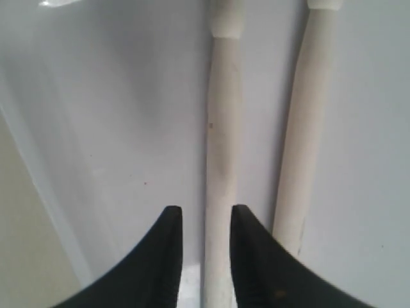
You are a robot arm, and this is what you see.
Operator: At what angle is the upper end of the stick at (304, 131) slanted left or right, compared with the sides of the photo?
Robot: 8° right
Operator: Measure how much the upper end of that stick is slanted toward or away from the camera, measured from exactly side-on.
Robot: 14° toward the camera
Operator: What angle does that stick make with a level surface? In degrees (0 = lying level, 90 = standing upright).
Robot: 0°
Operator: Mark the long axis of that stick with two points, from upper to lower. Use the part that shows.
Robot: (323, 0) and (286, 254)
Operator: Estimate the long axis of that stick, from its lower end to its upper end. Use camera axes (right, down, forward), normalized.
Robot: x=0.05, y=-0.95, z=-0.31
